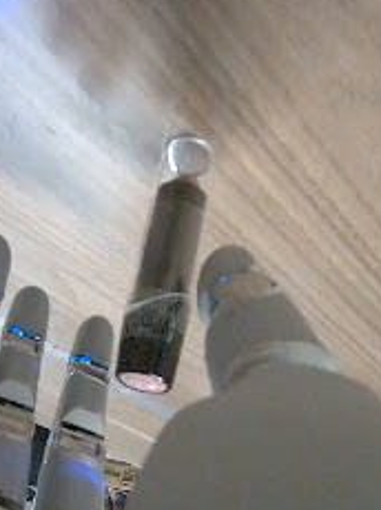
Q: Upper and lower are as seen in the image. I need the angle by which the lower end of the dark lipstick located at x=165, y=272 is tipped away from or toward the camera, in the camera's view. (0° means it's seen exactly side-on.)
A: 34° toward
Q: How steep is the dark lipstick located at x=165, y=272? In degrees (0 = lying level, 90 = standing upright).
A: 87°
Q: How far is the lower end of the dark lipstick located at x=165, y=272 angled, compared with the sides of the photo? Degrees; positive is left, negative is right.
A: 11
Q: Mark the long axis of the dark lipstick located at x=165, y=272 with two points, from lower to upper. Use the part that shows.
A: x=141, y=392 and x=192, y=136
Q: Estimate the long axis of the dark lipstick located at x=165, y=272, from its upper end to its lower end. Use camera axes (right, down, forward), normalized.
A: x=-0.14, y=0.81, z=-0.57
